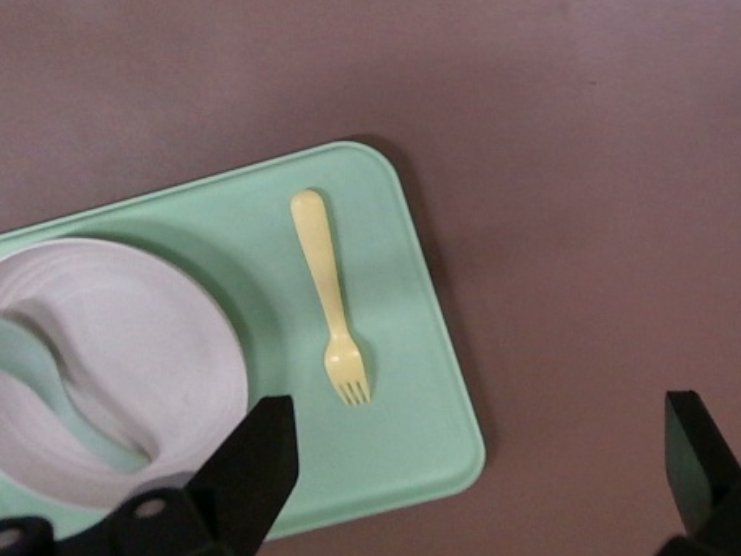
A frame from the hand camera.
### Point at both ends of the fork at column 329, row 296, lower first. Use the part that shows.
column 355, row 406 and column 304, row 190

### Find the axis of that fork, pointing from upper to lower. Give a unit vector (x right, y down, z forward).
(0.21, 0.93, 0.31)

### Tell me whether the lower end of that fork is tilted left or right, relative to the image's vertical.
Right

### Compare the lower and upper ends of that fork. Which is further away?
Lower

